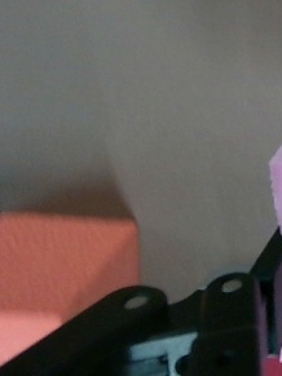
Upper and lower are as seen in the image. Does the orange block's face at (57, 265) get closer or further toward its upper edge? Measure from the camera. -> Further.
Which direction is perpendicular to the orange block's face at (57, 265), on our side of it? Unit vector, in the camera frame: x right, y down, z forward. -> x=-0.06, y=-0.87, z=-0.49
